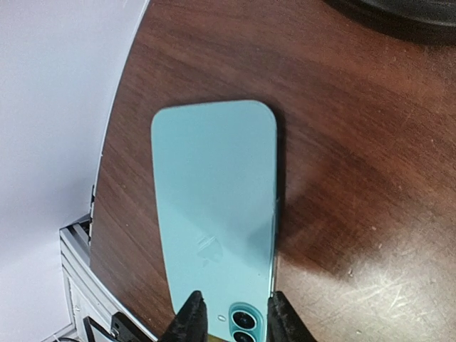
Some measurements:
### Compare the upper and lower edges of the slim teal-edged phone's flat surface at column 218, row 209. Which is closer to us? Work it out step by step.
Normal (right, down, forward): (-0.46, 0.17, -0.87)
Result: The upper edge

